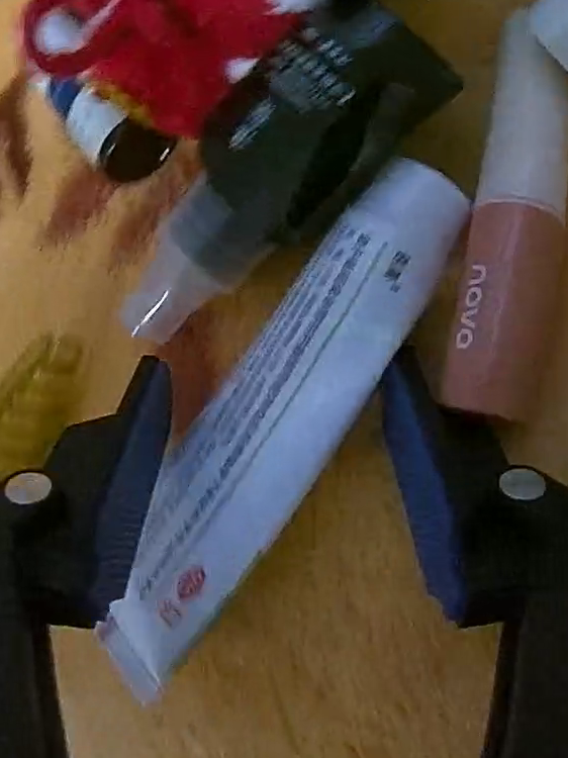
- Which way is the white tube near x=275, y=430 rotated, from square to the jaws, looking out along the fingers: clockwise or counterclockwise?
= clockwise
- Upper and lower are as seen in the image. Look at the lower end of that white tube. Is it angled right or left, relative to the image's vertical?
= left
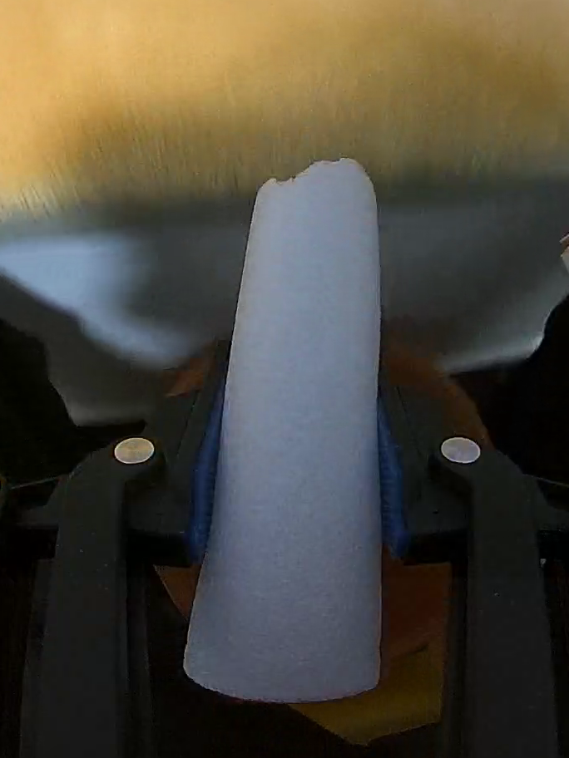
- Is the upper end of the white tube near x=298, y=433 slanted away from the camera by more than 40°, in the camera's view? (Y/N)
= N
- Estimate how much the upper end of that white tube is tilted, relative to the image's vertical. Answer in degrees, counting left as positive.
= -3
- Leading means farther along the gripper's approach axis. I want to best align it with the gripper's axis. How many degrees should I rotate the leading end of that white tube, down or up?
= turn it 35° down
